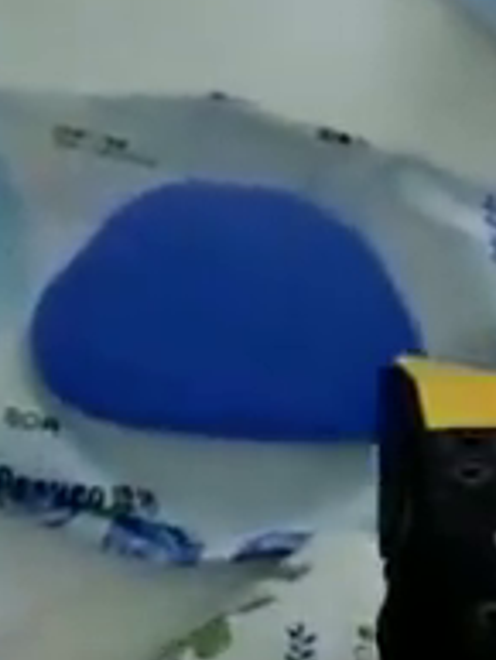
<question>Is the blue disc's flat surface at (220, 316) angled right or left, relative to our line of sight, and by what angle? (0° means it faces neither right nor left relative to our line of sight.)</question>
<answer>18 deg right</answer>
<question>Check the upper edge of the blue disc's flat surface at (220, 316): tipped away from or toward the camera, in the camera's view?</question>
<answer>away</answer>
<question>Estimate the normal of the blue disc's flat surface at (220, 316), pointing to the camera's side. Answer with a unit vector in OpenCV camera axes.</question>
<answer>(0.33, -0.25, -0.91)</answer>
